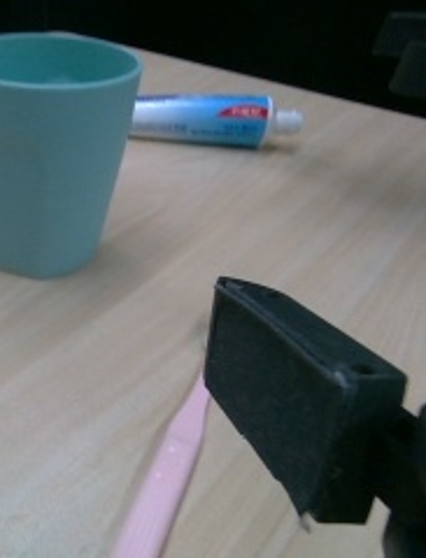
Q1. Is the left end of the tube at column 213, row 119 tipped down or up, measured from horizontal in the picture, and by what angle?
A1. up by 2 degrees

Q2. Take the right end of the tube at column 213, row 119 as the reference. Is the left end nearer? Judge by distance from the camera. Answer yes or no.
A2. yes

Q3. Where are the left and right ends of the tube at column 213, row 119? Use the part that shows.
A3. column 133, row 116 and column 302, row 123

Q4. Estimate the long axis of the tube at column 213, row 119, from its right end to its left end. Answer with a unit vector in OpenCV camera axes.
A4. (-0.98, -0.11, -0.19)

